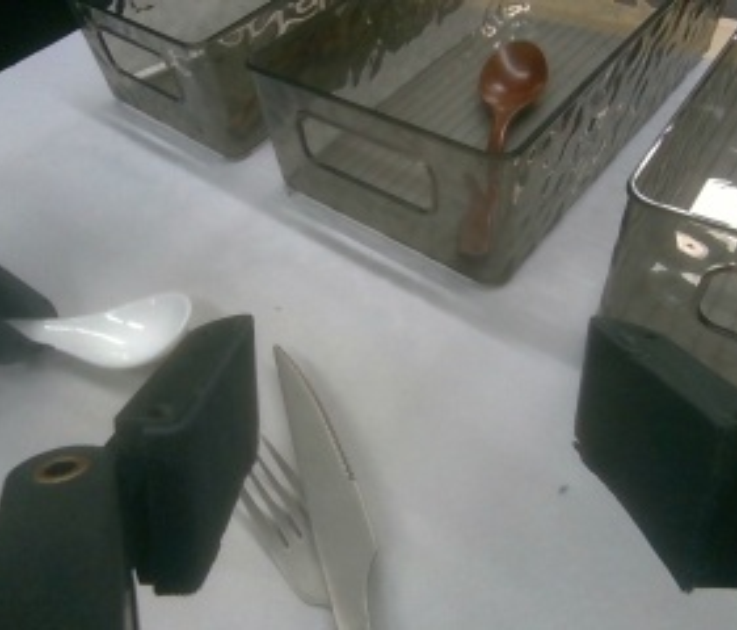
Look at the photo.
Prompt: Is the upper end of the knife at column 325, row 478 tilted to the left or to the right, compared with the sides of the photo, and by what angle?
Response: To the left by 16 deg.

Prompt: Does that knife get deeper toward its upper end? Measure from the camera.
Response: Yep.

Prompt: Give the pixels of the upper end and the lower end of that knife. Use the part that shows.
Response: column 286, row 345 and column 369, row 627

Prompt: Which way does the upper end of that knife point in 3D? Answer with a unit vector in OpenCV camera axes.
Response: x=-0.31, y=-0.74, z=0.59

